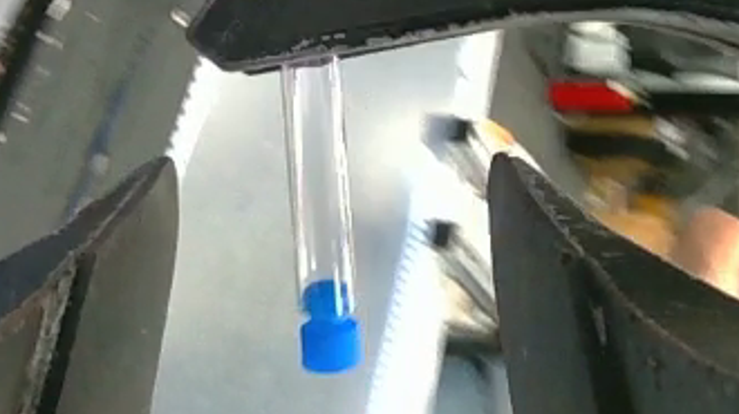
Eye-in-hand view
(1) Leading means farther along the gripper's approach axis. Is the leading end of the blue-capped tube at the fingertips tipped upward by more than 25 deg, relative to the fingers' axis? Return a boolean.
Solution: True
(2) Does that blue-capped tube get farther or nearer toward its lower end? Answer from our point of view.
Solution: Farther
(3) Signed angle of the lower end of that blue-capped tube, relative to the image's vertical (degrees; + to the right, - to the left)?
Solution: 5
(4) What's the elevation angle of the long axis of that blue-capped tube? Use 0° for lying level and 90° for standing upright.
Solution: 3 deg
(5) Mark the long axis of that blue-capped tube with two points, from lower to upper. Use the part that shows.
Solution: [335, 371] and [309, 61]
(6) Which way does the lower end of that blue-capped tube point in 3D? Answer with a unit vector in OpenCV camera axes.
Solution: (0.08, 0.98, 0.20)
